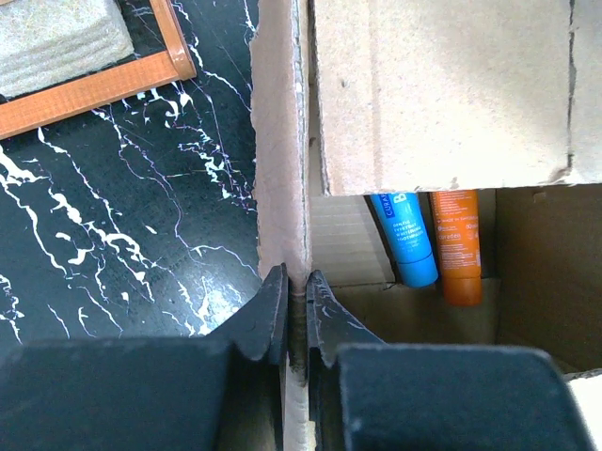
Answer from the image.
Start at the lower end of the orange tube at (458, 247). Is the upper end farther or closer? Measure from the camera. closer
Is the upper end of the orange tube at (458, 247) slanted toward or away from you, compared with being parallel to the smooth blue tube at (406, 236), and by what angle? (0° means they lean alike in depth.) away from me by 7°
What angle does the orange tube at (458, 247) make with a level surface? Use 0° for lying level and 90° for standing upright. 0°
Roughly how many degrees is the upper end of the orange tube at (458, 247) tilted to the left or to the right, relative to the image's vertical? to the left by 6°
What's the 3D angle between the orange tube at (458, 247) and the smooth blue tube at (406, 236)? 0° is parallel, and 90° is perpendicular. 12°
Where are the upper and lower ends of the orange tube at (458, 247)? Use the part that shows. (451, 190) and (464, 305)
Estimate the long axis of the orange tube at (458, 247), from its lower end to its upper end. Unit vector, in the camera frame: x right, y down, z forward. [-0.15, -0.98, -0.10]
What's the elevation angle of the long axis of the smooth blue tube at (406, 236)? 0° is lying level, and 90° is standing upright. 2°
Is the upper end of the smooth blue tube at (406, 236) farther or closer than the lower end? closer
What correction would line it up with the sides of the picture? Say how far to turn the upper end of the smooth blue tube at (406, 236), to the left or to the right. turn it to the right by 18°
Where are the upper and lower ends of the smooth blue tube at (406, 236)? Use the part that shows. (390, 187) and (422, 287)
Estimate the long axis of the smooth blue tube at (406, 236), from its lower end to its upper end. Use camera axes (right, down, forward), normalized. [-0.35, -0.93, -0.14]
